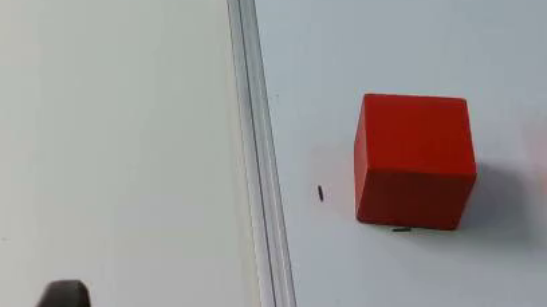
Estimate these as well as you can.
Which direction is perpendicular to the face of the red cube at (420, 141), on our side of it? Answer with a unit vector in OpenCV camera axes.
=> [0.03, -0.60, -0.80]
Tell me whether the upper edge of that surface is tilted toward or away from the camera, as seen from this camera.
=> Away
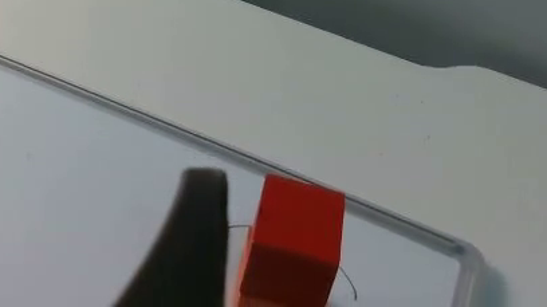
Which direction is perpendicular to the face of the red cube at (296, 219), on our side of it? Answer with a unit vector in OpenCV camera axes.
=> [0.16, -0.66, -0.74]
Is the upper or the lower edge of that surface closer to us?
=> Lower
